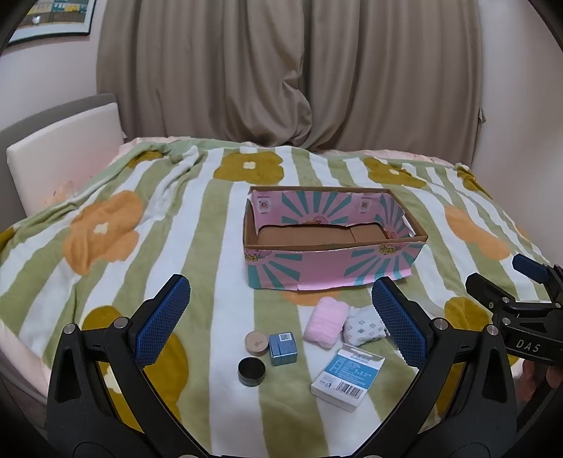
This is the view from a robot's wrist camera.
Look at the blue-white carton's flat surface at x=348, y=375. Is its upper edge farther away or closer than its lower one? farther away
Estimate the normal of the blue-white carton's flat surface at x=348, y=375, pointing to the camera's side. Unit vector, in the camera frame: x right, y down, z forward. (-0.11, -0.88, -0.46)
